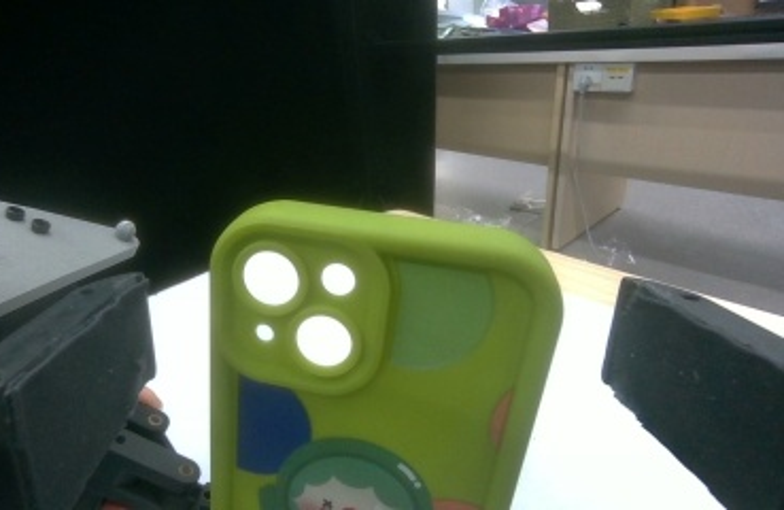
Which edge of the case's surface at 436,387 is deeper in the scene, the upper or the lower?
The lower edge
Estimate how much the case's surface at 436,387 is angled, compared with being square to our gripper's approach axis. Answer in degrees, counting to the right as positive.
-12
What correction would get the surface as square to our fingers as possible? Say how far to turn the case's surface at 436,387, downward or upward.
0 degrees
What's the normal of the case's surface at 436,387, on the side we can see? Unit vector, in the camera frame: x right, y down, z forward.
(-0.08, 0.30, -0.95)
